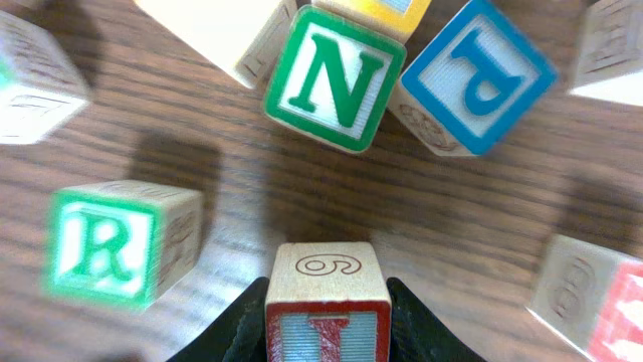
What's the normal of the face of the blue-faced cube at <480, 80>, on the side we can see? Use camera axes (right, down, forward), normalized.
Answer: x=-0.03, y=0.08, z=-1.00
